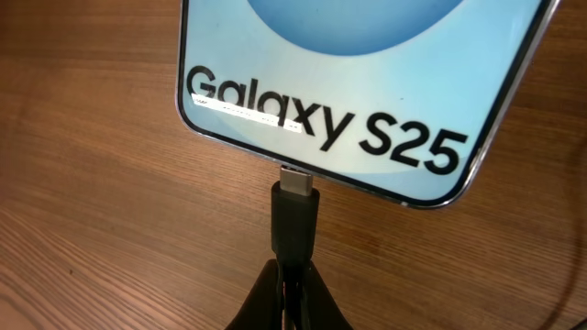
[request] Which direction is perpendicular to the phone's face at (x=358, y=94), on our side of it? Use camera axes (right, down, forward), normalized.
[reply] x=-0.34, y=0.23, z=-0.91
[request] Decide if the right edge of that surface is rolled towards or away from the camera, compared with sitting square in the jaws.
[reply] towards
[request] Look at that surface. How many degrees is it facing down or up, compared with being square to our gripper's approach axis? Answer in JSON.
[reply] {"direction": "up", "degrees": 11}
